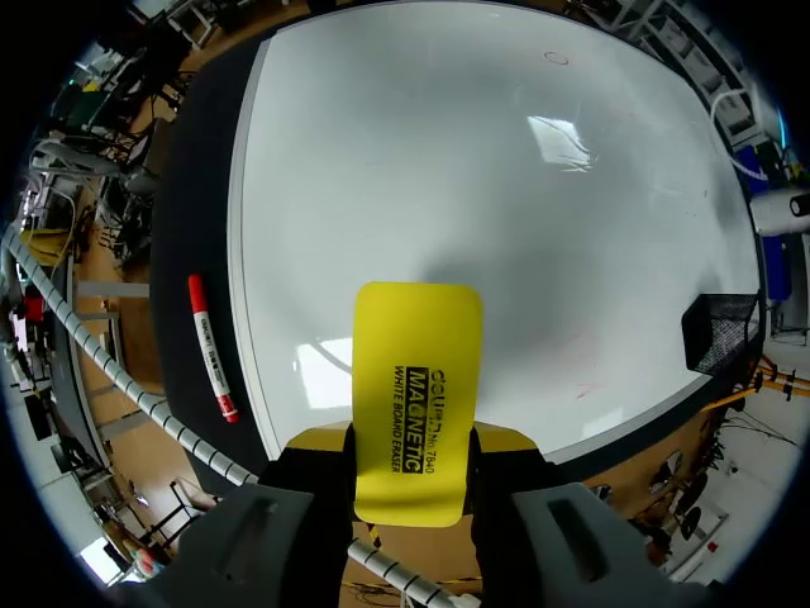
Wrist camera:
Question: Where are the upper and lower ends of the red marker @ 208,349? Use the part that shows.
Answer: 194,274 and 233,422

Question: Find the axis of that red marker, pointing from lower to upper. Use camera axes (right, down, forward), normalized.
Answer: x=-0.30, y=-0.95, z=0.03

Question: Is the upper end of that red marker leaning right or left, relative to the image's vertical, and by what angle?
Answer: left by 15 degrees

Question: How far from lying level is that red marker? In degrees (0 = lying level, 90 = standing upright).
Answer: 1 degree

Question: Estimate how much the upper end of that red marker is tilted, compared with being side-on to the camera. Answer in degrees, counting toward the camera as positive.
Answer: -5

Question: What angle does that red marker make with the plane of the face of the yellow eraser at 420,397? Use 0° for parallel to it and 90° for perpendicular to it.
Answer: 5 degrees

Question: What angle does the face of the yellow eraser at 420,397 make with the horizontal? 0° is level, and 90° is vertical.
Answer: 8 degrees

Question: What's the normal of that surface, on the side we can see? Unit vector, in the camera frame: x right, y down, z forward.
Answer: x=-0.04, y=-0.12, z=-0.99

